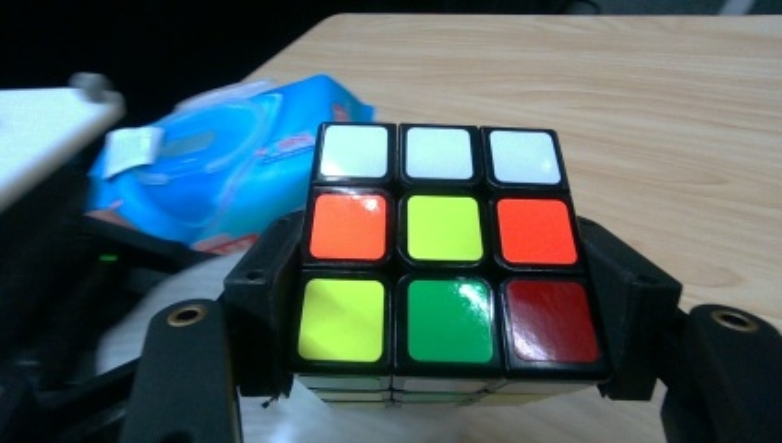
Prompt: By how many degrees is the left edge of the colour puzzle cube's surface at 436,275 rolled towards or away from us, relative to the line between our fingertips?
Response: 0°

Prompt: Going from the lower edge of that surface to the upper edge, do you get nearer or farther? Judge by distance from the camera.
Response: farther

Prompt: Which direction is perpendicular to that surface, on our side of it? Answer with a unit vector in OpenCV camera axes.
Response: x=0.01, y=-0.48, z=-0.88

